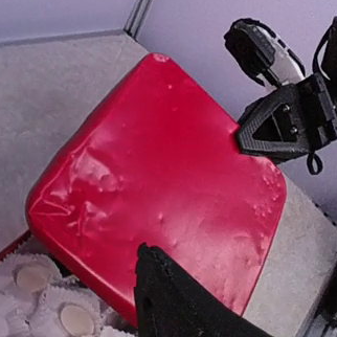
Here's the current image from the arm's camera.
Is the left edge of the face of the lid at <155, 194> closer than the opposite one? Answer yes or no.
Yes
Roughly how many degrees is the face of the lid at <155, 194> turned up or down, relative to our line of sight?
Up by 17 degrees
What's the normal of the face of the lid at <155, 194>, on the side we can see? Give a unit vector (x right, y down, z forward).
[0.57, -0.30, -0.76]
